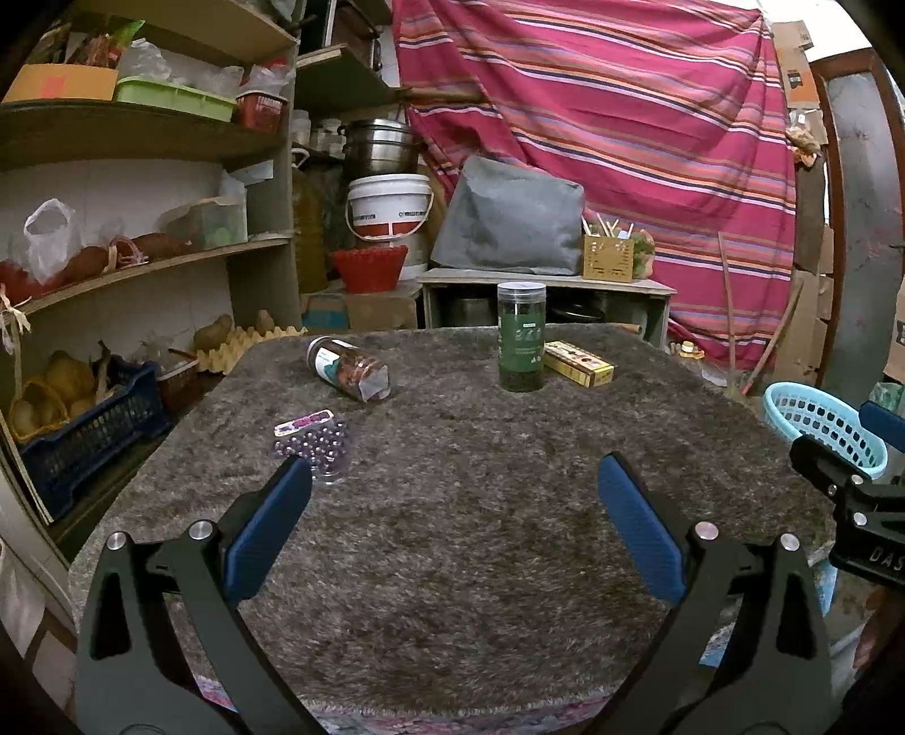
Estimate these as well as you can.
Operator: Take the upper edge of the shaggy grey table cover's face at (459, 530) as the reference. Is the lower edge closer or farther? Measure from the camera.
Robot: closer
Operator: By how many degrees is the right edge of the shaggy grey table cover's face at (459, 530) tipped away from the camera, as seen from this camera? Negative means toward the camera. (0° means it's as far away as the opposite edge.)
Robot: -1
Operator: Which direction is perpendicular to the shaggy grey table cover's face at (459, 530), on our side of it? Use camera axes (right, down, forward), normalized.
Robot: [-0.03, -0.92, -0.39]
